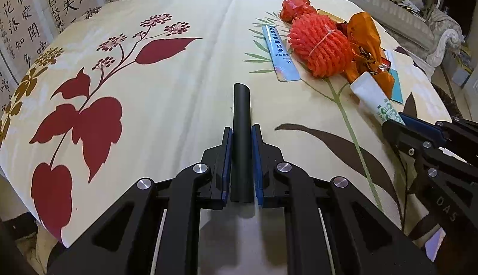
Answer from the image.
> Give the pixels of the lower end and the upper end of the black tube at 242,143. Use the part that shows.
242,203 and 241,83
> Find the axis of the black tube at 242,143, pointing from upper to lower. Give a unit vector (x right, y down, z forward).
[0.00, 0.89, -0.46]
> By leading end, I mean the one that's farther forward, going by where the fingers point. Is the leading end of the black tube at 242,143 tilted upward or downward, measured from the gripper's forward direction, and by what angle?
32° upward
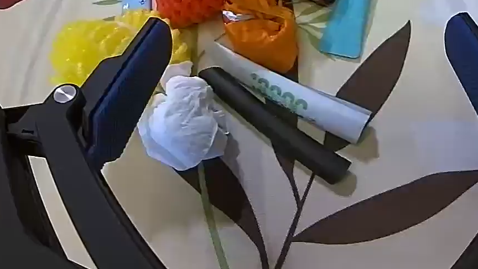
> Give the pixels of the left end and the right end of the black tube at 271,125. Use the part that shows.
203,67 and 343,177
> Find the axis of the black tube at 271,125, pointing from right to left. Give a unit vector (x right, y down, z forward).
[-0.69, -0.65, 0.32]
